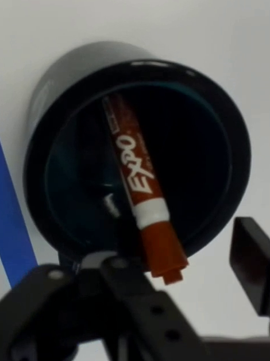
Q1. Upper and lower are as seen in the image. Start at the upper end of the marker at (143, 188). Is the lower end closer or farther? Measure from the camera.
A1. Closer

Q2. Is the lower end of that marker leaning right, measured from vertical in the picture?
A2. Yes

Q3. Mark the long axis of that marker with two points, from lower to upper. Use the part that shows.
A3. (172, 283) and (113, 93)

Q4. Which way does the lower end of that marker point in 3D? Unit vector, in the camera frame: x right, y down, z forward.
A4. (0.28, 0.92, -0.28)

